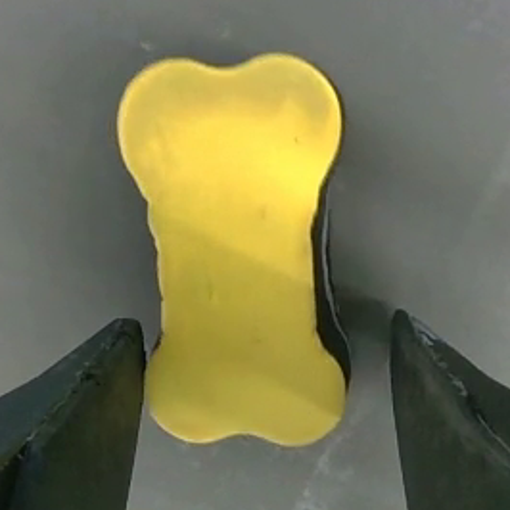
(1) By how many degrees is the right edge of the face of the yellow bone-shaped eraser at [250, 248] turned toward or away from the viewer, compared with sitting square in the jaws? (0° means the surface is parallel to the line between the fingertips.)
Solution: toward by 5 degrees
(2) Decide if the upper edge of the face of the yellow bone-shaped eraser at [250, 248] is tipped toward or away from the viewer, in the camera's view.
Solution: toward
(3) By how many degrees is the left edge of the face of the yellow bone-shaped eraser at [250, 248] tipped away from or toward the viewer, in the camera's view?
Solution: away by 7 degrees
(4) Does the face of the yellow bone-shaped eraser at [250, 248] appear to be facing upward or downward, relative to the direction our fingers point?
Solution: up
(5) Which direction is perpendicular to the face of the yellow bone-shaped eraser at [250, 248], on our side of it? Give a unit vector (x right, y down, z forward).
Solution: x=-0.11, y=0.26, z=-0.96
